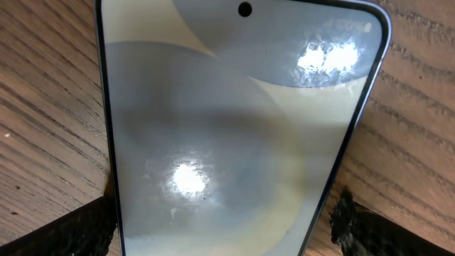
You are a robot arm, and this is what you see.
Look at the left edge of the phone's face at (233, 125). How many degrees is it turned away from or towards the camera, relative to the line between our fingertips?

0 degrees.

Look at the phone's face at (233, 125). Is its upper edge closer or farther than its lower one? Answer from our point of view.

Closer.

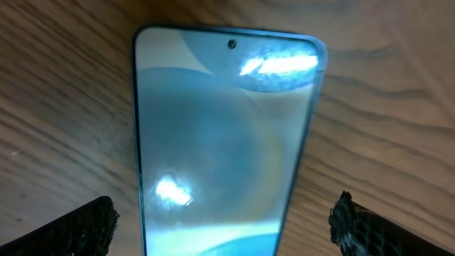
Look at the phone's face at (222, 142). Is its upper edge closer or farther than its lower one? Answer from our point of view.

Closer.

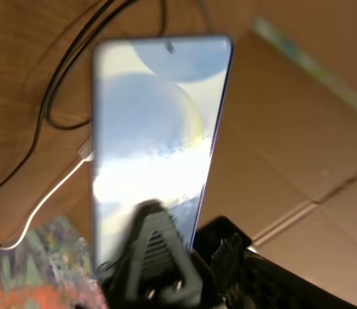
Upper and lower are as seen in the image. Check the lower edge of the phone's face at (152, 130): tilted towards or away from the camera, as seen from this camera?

Away.

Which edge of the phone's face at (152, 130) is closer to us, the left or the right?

Left.

